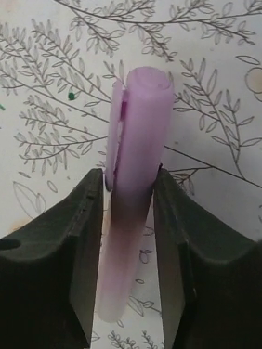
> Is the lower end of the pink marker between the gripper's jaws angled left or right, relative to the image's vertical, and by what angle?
left by 8 deg
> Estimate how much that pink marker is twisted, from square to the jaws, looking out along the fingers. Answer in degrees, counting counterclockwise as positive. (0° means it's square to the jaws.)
-7
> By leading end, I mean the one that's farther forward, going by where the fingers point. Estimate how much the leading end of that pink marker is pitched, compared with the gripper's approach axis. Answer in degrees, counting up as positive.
70
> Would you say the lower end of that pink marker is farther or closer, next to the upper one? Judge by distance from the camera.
farther
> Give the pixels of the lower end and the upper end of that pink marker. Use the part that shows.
[111, 322] and [145, 66]
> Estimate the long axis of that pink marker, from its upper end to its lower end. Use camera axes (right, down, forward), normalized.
(-0.11, 0.79, 0.60)
